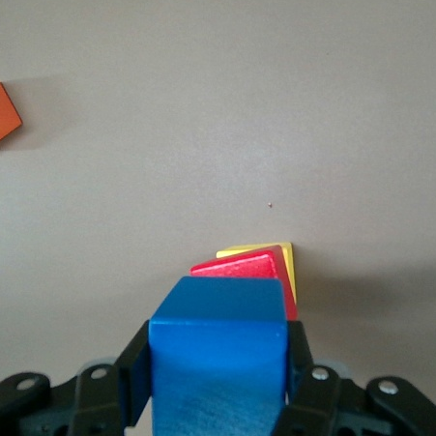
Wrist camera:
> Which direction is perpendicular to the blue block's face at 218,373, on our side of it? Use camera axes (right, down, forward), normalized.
[-0.12, 0.09, -0.99]
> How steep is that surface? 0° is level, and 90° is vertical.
9°
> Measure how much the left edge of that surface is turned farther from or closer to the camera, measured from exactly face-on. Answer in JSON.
{"direction": "farther", "degrees": 7}
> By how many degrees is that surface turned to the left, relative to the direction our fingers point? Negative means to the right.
3
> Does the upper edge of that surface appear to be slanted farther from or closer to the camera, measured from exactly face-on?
closer
